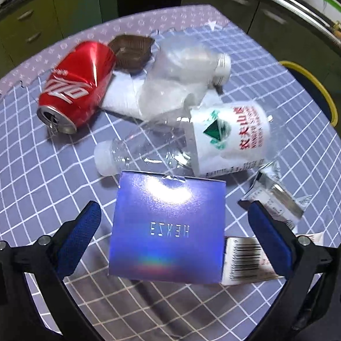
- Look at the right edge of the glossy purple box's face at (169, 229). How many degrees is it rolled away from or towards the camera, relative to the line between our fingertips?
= 5° away from the camera
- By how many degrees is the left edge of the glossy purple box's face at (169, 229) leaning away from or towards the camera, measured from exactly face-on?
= 4° towards the camera
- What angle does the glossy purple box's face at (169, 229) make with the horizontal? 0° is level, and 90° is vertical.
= 0°
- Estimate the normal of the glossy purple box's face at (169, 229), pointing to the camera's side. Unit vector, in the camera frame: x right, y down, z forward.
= (0.08, -0.31, -0.95)
